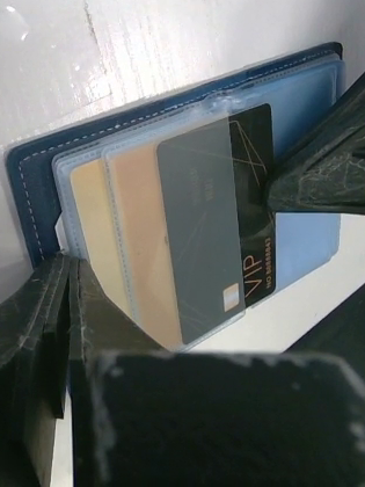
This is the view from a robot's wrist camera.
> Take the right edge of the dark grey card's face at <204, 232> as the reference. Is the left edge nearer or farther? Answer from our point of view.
nearer
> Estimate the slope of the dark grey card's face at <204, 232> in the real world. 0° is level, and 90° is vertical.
2°
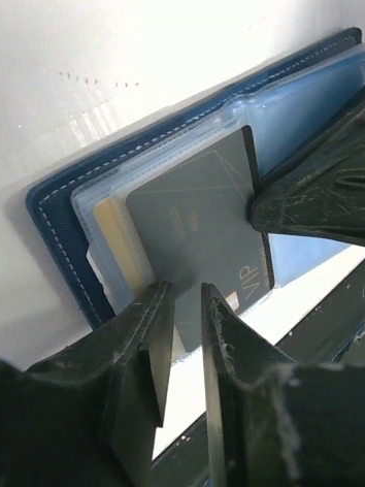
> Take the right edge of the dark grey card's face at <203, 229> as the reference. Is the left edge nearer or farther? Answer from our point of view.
nearer
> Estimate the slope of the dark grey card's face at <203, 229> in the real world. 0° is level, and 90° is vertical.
2°
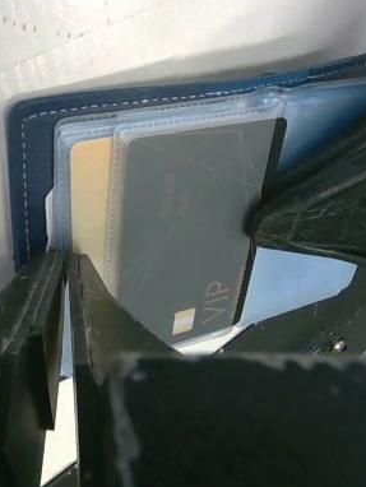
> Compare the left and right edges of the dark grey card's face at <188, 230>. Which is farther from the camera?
right
